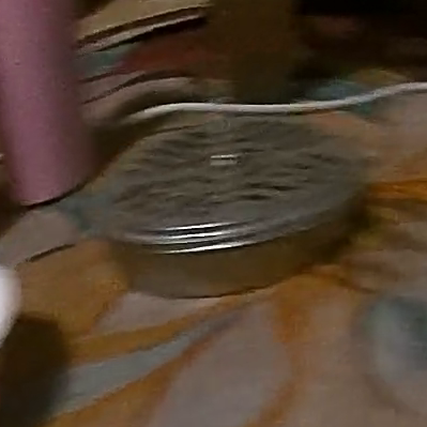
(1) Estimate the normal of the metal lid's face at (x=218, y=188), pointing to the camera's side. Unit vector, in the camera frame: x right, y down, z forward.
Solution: (-0.11, -0.86, -0.50)
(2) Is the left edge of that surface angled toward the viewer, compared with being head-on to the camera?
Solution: No.
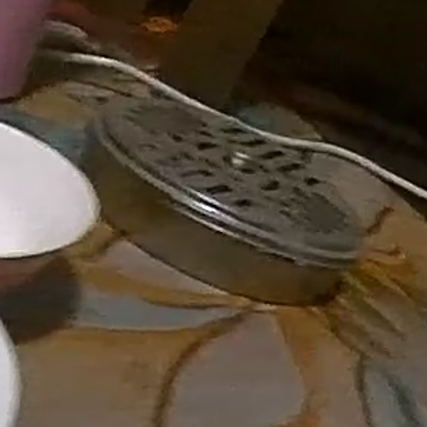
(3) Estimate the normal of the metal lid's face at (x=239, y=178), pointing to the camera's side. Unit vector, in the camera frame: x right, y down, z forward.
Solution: (0.43, -0.81, -0.40)
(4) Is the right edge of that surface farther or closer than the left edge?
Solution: Farther.
